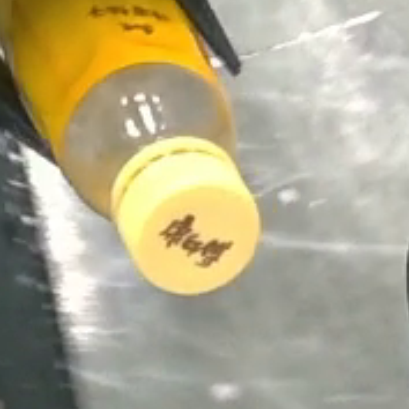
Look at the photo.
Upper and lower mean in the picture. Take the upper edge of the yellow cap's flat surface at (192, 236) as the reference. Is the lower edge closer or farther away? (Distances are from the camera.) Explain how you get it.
Normal (right, down, forward): x=0.28, y=0.40, z=-0.87
Result: Farther away.

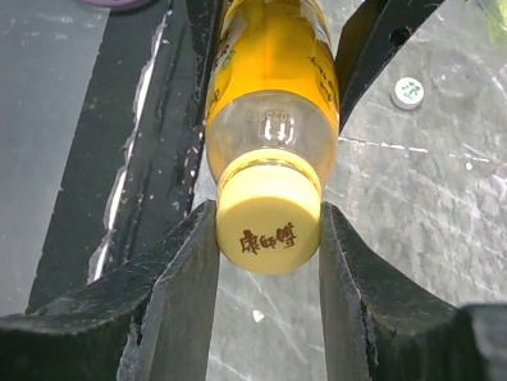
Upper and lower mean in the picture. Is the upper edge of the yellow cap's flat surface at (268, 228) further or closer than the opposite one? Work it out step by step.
Normal (right, down, forward): x=-0.02, y=0.51, z=-0.86
Result: Closer.

